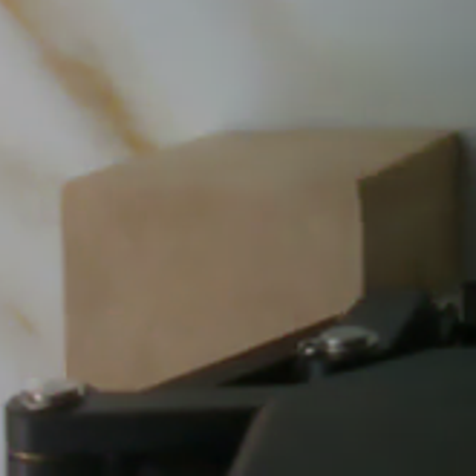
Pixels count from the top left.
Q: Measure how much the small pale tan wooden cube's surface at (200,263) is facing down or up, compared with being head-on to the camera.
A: 3 deg down
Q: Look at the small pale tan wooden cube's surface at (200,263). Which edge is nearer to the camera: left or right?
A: right
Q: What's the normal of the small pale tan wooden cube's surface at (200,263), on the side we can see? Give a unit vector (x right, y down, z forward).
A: (-0.44, 0.03, -0.90)
